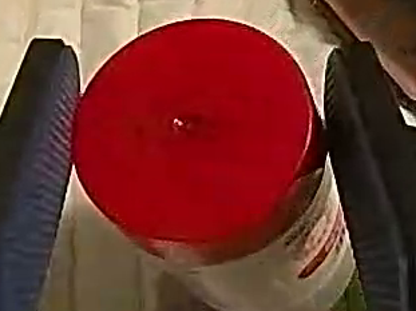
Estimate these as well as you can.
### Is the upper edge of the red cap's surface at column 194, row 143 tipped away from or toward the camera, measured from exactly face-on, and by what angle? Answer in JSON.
{"direction": "away", "degrees": 16}

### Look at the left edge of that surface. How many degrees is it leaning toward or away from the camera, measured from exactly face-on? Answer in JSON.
{"direction": "away", "degrees": 6}

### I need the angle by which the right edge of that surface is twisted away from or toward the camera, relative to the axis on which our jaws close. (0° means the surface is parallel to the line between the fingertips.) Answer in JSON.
{"direction": "toward", "degrees": 7}

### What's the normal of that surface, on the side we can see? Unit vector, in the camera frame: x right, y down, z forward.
[-0.09, -0.27, -0.96]

